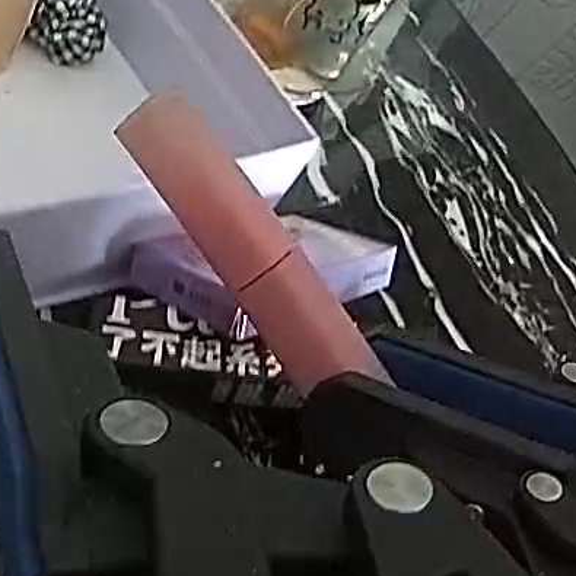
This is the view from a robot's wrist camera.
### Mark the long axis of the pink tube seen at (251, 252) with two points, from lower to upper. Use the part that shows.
(356, 401) and (140, 105)

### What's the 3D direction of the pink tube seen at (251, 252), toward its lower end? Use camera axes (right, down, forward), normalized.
x=0.60, y=0.80, z=0.06

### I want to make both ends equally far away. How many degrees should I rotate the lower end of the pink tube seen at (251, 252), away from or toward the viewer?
0°

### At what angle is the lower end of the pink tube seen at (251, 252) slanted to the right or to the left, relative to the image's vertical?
to the right by 36°

